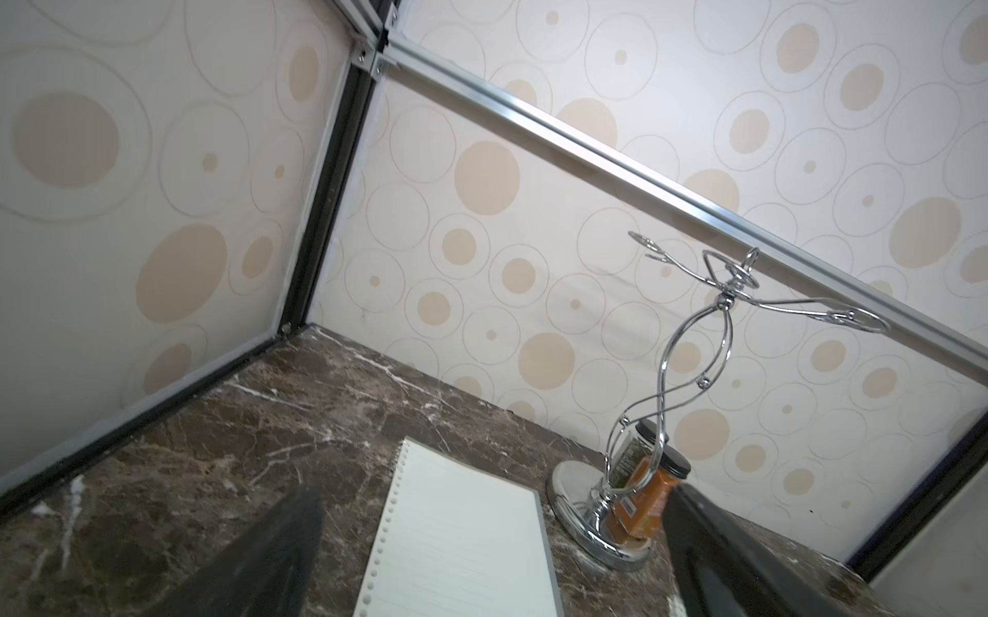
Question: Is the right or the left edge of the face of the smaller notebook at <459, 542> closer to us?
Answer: the left edge

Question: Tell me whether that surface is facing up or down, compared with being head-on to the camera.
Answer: up

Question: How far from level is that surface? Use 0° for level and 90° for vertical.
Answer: 3 deg

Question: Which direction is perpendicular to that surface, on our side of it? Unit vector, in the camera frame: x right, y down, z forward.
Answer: [0.46, -0.85, -0.26]

